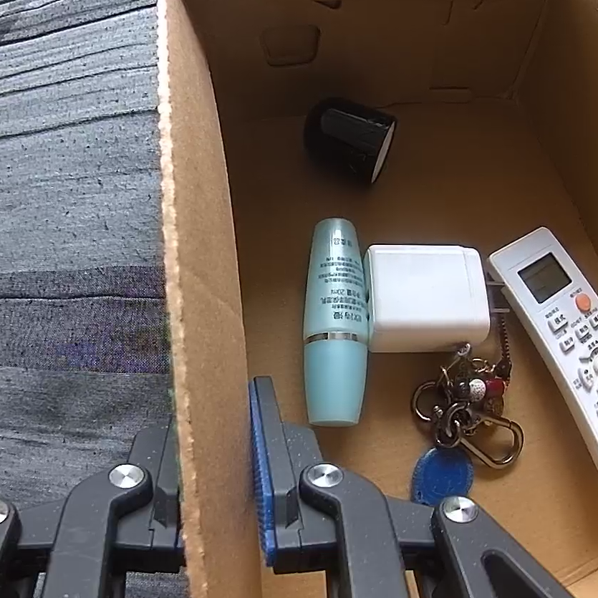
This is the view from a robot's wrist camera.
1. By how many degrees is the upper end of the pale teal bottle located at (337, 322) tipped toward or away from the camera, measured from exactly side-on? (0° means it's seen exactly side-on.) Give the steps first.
Ends: upper (334, 218); lower (336, 425)
Axis, lower to upper (right, down, forward): x=0.02, y=-0.93, z=0.37
Result: 20 degrees away
